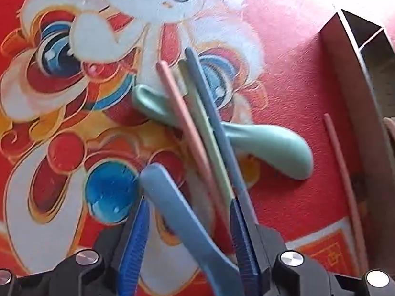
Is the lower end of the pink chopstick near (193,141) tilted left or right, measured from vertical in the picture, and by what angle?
22° right.

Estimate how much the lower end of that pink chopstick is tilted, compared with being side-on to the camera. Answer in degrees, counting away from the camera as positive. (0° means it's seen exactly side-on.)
-7

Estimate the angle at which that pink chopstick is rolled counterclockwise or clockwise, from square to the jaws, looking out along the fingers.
24° counterclockwise.

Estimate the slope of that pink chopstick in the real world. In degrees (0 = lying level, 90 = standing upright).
6°.

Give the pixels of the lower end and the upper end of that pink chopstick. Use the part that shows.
(226,221) and (161,60)

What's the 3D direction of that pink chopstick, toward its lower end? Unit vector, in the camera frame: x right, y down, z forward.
(0.38, 0.92, -0.08)

